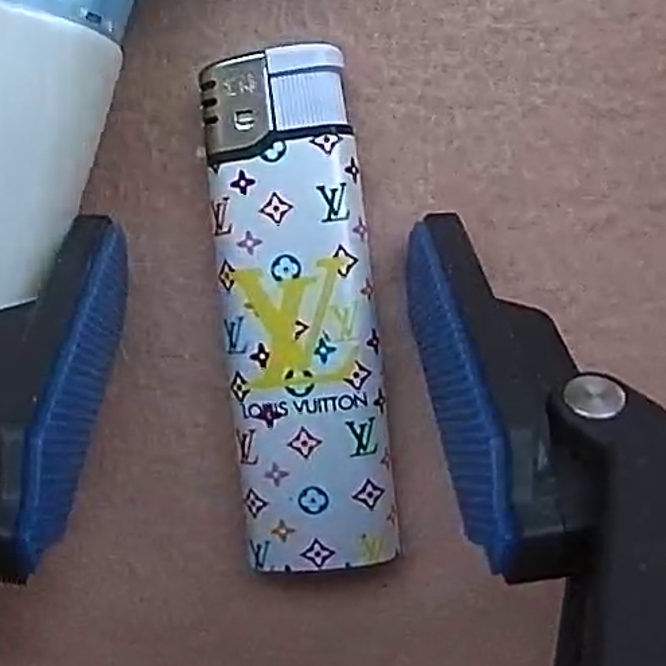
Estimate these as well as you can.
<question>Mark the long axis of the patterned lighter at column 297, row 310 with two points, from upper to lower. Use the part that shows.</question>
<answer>column 275, row 46 and column 319, row 571</answer>
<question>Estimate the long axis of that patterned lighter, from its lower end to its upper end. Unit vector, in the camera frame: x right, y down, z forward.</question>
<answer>(-0.09, -0.99, -0.06)</answer>
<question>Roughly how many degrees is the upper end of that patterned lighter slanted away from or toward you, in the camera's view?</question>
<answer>2° toward me</answer>
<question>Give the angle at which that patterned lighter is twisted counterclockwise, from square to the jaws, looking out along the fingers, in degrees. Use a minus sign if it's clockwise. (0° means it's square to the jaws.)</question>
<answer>6</answer>
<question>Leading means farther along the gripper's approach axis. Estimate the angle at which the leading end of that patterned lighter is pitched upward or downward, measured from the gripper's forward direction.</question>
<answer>57° upward</answer>
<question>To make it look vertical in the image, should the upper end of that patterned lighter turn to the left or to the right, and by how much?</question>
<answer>Turn it 5° to the right</answer>
